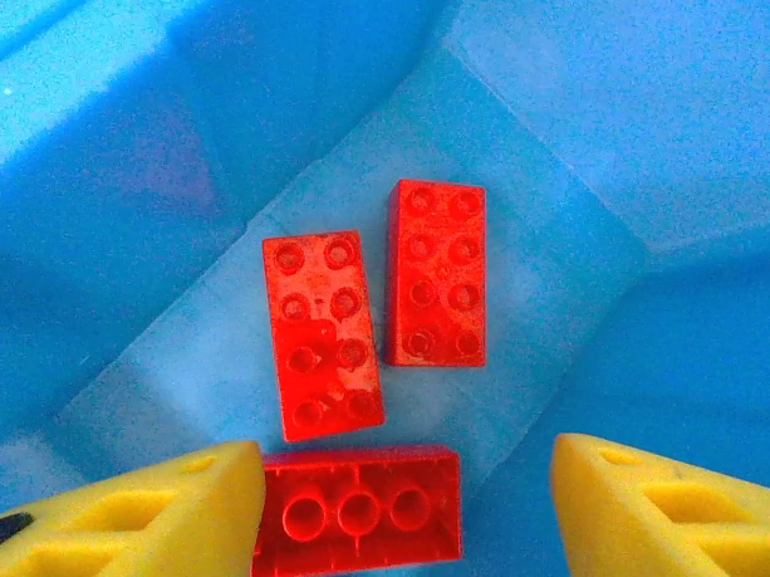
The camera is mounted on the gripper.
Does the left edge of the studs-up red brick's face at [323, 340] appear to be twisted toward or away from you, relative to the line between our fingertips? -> toward me
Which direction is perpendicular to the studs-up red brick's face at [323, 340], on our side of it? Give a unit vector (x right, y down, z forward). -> [0.21, -0.08, -0.97]
